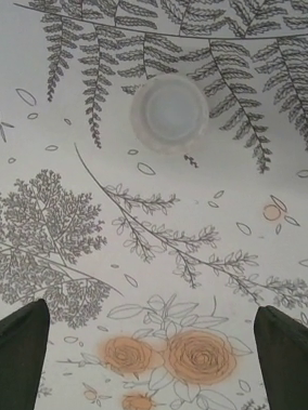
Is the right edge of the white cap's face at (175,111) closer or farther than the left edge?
Closer.
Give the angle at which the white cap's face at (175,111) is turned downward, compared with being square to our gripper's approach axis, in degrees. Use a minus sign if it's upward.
-26
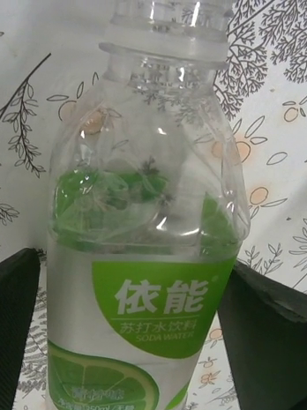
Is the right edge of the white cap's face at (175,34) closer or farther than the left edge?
Farther.
